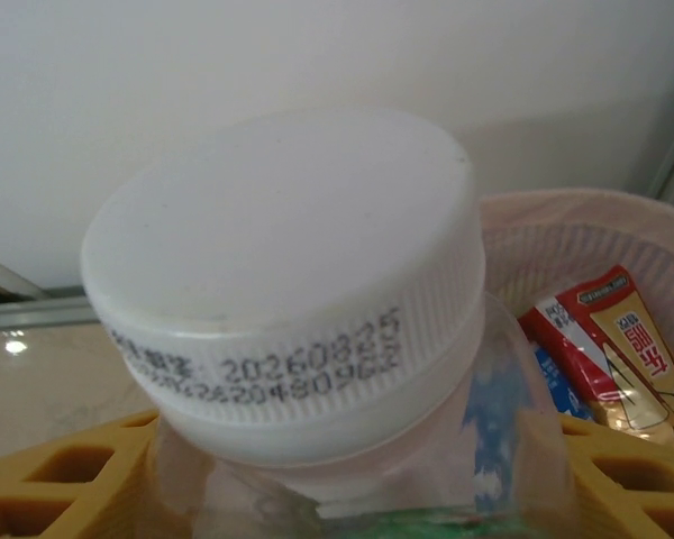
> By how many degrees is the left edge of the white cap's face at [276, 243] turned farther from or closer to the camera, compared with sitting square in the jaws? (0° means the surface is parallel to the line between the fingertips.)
Farther from the camera by 7 degrees
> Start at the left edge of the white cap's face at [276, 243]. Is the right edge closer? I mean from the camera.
Yes
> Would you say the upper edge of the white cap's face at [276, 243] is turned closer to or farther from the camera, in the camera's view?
Farther from the camera
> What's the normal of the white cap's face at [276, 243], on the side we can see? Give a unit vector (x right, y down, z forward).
[-0.17, -0.67, -0.72]
